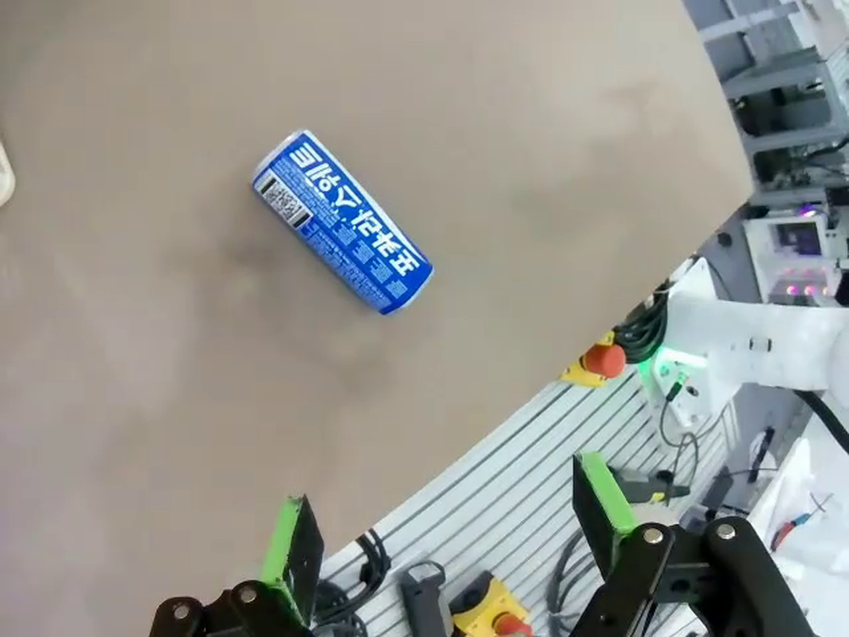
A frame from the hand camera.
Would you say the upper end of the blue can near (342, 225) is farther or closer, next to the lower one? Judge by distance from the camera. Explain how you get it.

Ends: upper (274, 150); lower (410, 301)
Axis, lower to upper (right, down, forward): x=-0.61, y=-0.69, z=-0.39
Result: closer

